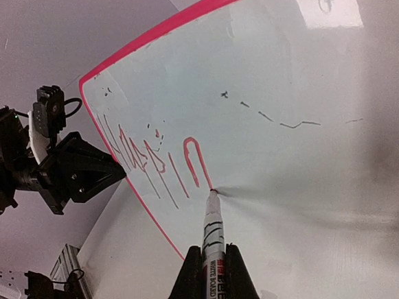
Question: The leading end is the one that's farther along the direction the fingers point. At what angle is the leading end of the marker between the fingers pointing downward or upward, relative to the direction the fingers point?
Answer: 17 deg downward

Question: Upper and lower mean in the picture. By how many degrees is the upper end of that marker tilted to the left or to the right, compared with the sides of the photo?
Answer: 0 deg

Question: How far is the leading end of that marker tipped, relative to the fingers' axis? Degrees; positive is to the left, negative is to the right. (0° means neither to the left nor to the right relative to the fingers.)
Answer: 0

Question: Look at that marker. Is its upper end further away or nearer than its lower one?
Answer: further away

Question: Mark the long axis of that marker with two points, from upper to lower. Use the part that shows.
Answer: (213, 189) and (213, 298)

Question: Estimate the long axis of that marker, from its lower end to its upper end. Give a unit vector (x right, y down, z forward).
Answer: [0.06, -0.22, 0.97]

